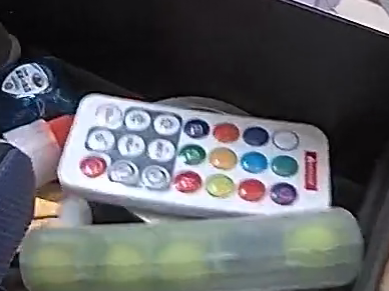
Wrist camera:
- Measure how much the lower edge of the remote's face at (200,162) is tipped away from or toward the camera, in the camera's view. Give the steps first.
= Normal (right, down, forward): (0.06, -0.61, -0.79)
Result: 36° toward
